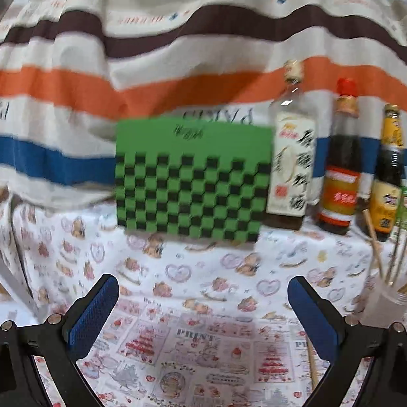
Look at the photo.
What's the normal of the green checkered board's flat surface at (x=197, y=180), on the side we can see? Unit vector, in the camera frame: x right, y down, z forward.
(-0.09, 0.28, -0.96)

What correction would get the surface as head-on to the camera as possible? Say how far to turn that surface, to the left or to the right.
Turn it 7° to the right

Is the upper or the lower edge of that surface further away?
The lower edge

